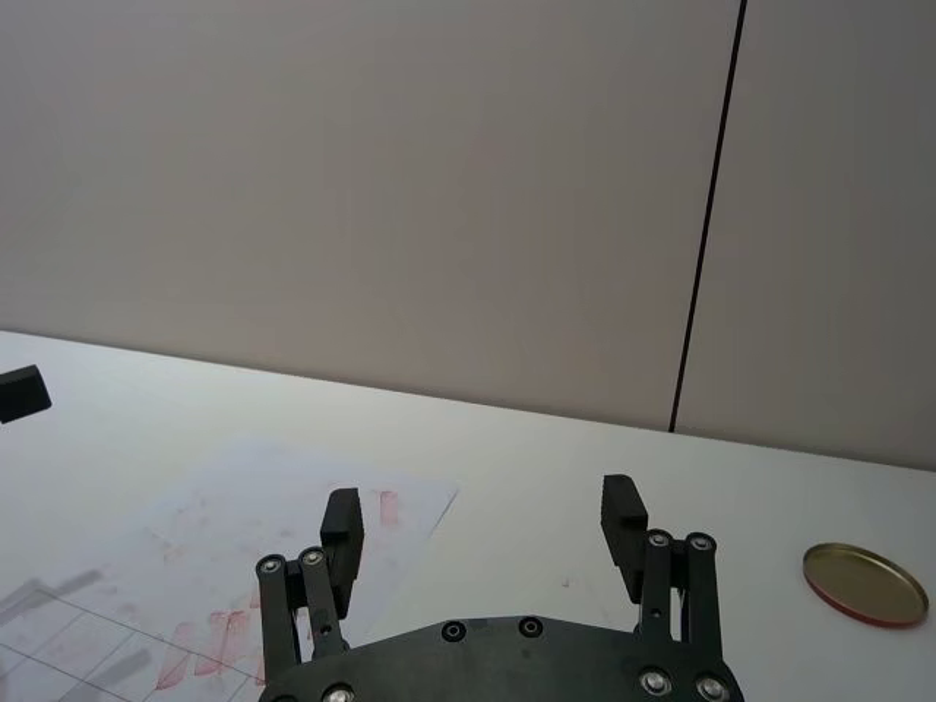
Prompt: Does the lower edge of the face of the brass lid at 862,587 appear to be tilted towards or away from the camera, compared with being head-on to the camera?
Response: towards

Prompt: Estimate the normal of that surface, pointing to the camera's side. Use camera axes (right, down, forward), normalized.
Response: [-0.04, -0.85, -0.53]

